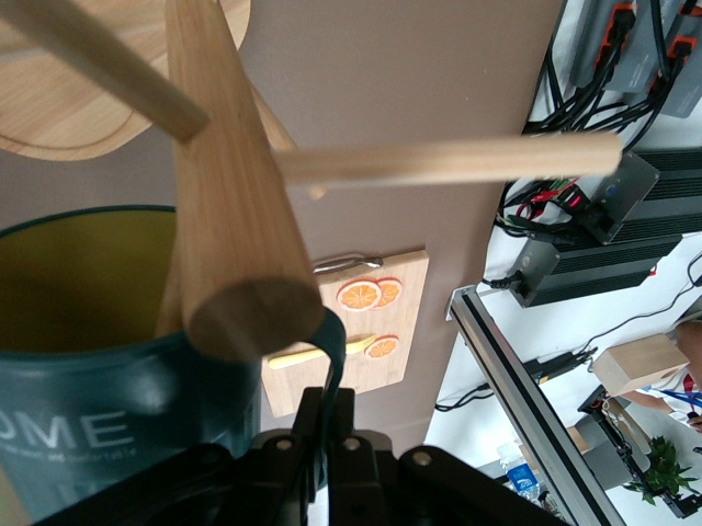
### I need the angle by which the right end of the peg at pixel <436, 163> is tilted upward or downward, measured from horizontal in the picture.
upward by 4°

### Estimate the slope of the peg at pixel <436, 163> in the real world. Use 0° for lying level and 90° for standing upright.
19°

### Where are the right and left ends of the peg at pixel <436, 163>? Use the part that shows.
<622, 152> and <275, 174>

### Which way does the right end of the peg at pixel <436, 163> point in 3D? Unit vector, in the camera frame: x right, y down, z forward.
(1.00, -0.05, -0.08)

